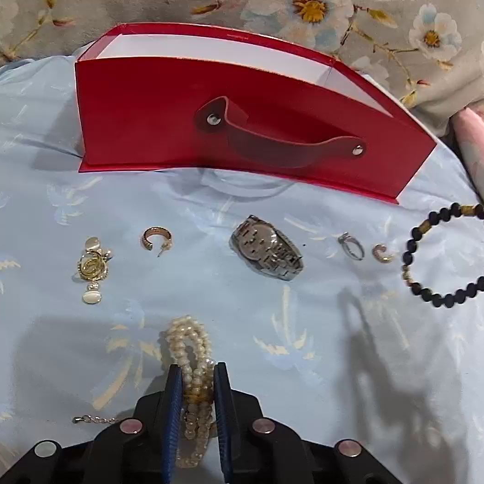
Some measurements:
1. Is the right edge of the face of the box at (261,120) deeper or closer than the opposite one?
Deeper
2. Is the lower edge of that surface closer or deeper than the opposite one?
Deeper
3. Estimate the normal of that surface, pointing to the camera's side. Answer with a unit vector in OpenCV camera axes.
[0.18, 0.78, -0.59]
